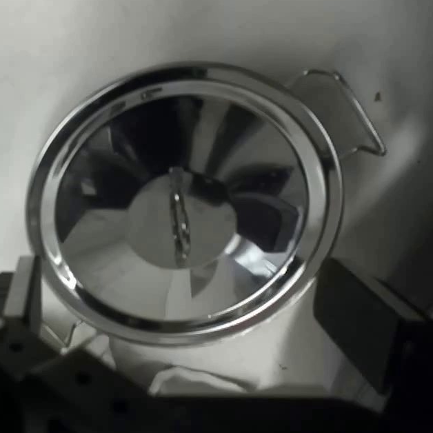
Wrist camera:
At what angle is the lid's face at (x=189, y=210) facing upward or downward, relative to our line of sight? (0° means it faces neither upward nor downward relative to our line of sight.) 15 deg down
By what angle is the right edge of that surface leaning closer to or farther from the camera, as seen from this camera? 5 deg farther
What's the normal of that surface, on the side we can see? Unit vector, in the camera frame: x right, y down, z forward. [0.14, 0.28, -0.95]
